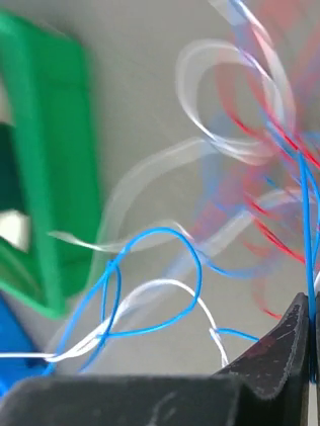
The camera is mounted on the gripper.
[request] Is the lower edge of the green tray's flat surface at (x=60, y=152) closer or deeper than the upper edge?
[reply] deeper
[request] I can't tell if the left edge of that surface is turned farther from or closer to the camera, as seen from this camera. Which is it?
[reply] closer
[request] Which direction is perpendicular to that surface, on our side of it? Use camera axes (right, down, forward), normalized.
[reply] x=0.79, y=0.18, z=-0.59
